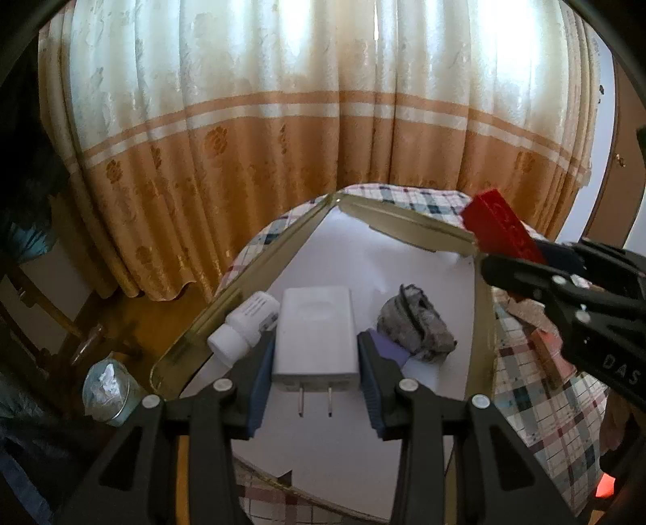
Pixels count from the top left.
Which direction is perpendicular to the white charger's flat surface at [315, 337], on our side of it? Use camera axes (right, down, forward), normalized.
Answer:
x=0.01, y=-0.75, z=-0.66
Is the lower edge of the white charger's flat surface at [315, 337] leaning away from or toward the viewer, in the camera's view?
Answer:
Toward the viewer
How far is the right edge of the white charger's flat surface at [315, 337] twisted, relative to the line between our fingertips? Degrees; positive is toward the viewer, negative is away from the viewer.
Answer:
1
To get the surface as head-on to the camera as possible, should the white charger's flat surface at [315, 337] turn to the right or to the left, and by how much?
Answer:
0°
